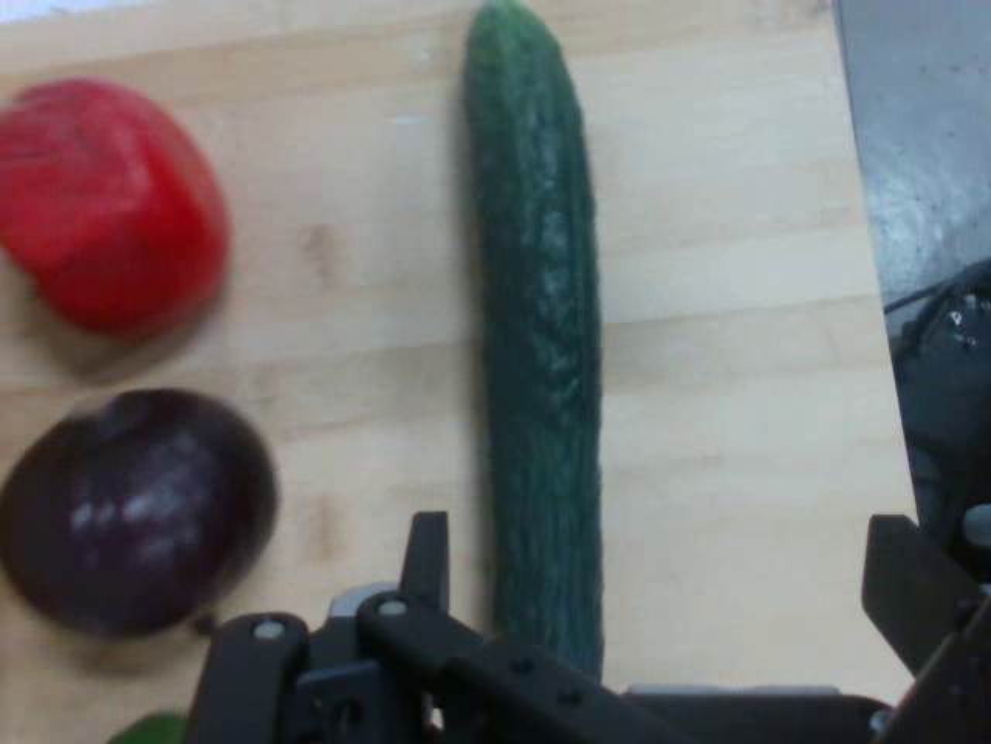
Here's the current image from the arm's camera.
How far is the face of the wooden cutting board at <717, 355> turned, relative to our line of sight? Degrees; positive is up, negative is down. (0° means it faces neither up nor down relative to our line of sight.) 7
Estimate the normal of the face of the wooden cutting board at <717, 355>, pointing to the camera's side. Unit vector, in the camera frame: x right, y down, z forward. (-0.06, -0.11, -0.99)
